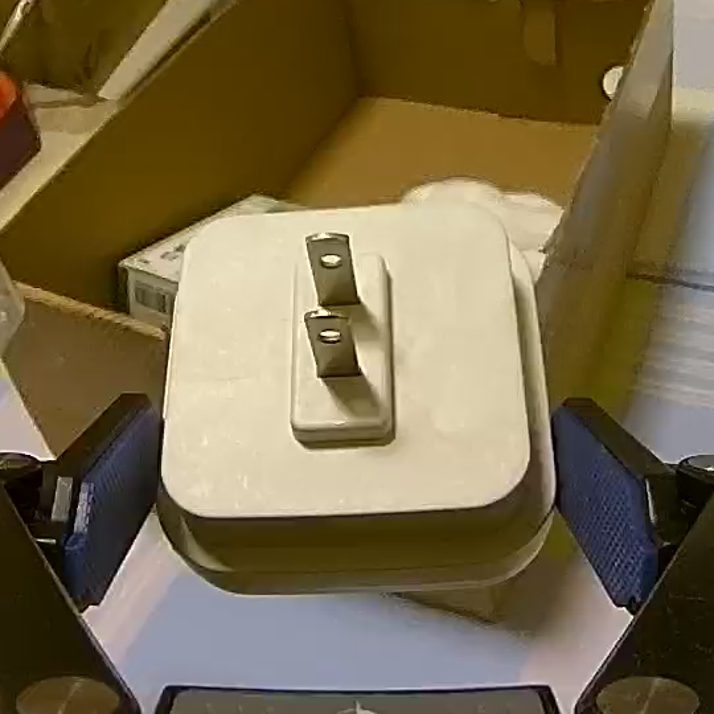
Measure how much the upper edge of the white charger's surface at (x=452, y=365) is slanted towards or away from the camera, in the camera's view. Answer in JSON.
{"direction": "away", "degrees": 30}
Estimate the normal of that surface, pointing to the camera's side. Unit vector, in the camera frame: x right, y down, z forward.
[-0.12, -0.51, -0.85]
